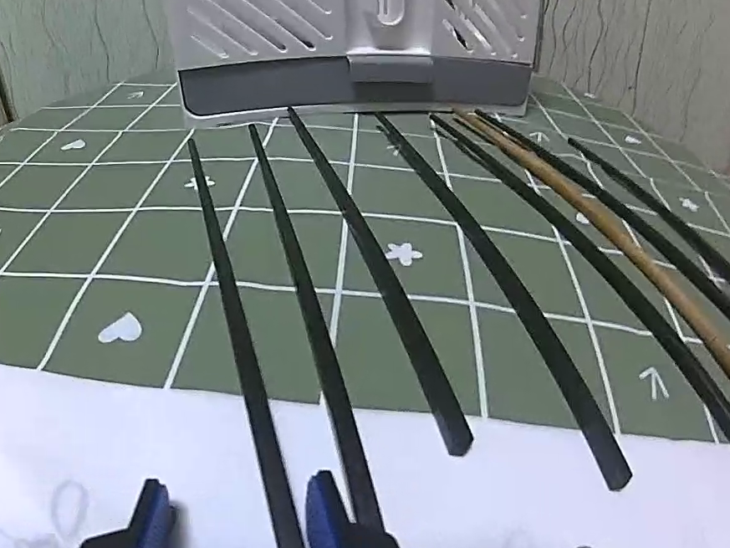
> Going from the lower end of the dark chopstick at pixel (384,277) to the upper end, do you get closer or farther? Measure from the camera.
Farther
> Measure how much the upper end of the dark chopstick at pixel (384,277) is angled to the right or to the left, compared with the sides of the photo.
To the left by 27°
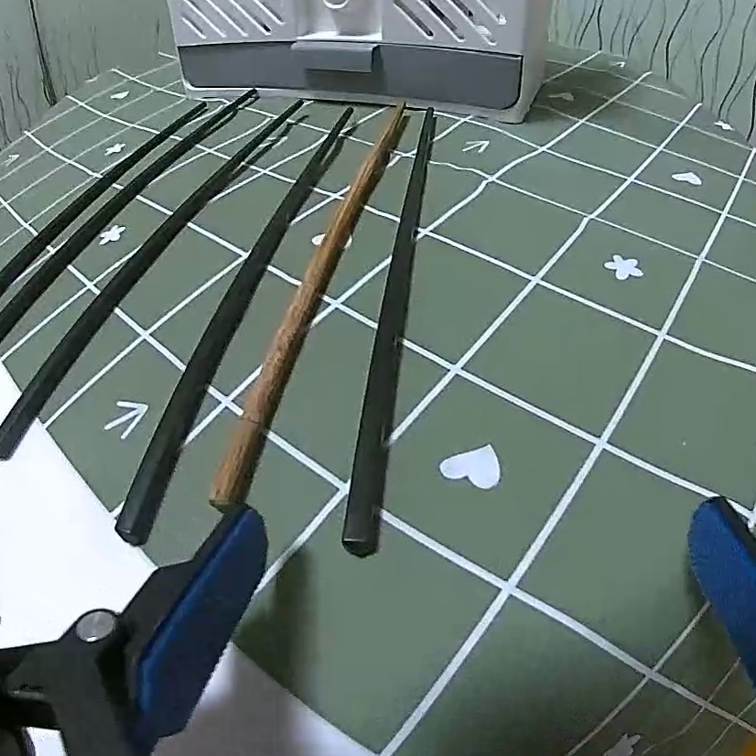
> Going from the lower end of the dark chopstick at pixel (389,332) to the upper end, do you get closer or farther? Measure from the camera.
Farther
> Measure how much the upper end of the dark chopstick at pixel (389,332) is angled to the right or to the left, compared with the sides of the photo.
To the right by 9°
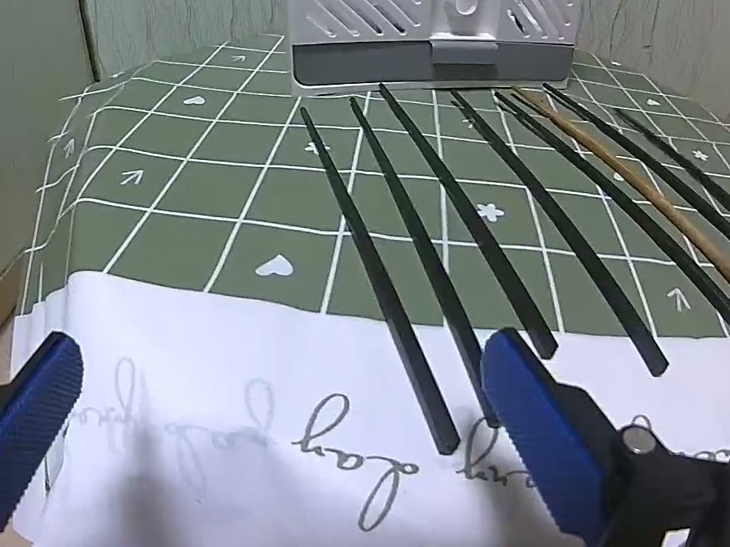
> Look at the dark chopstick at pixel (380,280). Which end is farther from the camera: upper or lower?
The upper end
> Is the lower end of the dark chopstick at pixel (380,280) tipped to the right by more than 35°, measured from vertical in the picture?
No
